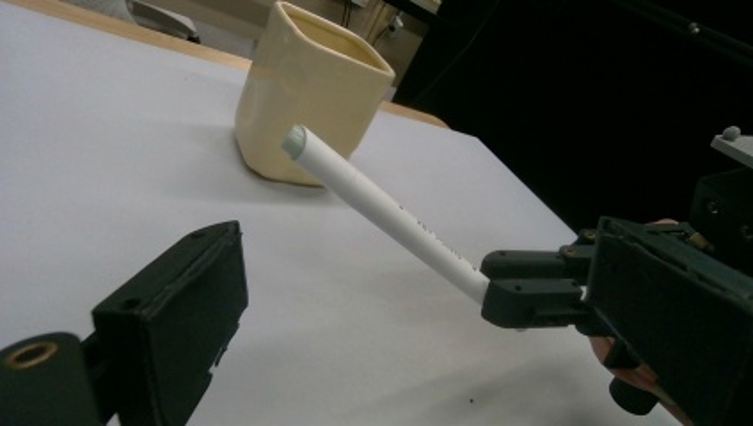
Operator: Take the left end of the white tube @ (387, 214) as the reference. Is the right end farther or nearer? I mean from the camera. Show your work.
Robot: Ends: right (488, 295); left (287, 135)
Axis, left to right (right, down, forward): (0.72, 0.56, 0.41)
Result: farther
